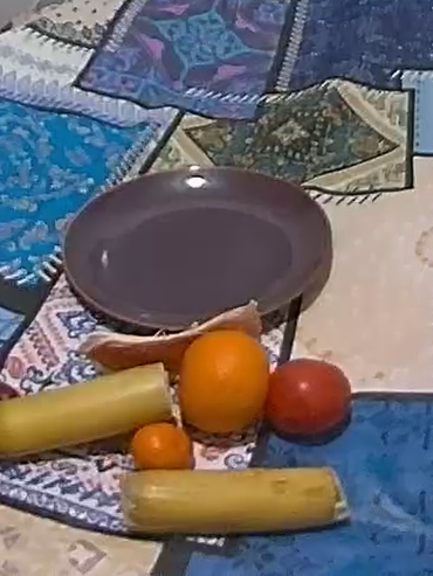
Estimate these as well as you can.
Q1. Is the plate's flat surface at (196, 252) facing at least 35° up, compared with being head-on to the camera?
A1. yes

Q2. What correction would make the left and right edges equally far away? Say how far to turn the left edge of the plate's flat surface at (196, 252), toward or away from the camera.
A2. turn it toward the camera by 8°

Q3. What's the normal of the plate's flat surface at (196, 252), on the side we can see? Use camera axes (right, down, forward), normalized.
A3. (-0.08, -0.72, -0.69)

